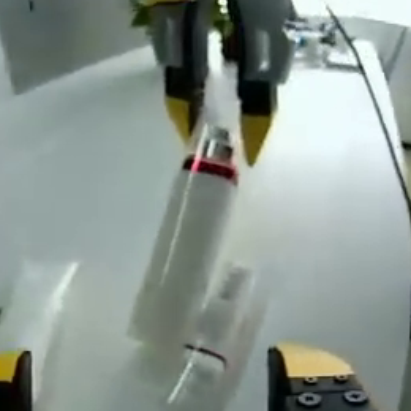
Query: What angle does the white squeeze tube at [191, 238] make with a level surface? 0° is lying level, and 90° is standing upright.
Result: 34 degrees.
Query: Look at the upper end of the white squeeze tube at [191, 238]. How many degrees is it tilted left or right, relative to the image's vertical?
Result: 14 degrees right.
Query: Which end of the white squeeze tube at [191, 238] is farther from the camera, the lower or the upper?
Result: Upper.
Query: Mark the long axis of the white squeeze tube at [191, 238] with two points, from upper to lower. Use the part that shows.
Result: [217, 126] and [161, 349]
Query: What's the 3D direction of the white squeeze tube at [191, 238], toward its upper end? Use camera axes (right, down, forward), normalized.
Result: (0.22, -0.92, 0.33)
